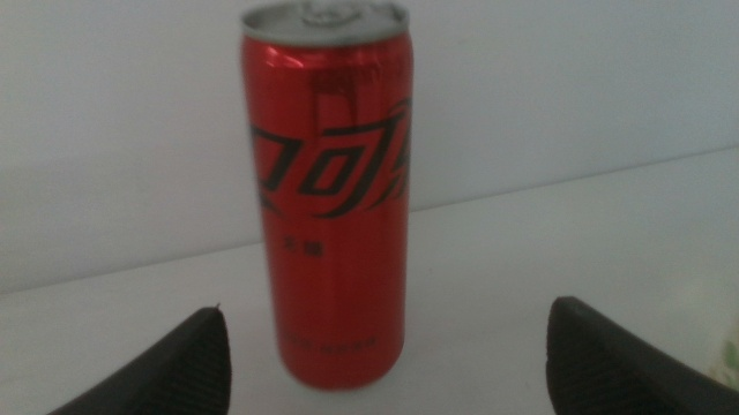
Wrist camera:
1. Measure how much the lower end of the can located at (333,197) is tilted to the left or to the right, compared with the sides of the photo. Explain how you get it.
Ends: lower (341,388); upper (324,2)
Result: 3 degrees right
